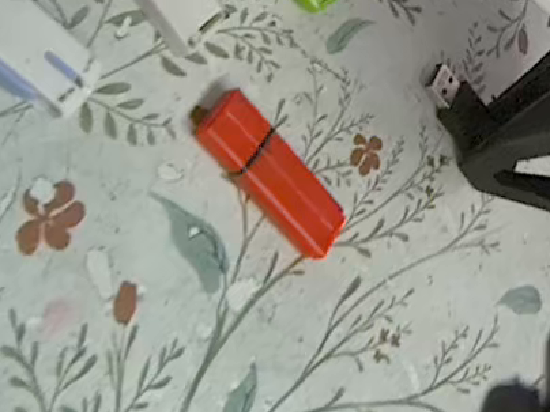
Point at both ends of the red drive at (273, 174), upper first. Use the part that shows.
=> (210, 103) and (335, 245)
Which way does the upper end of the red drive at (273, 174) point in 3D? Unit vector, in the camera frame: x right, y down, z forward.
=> [-0.64, -0.68, -0.35]
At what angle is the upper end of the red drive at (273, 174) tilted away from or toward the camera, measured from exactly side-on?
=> toward by 19°
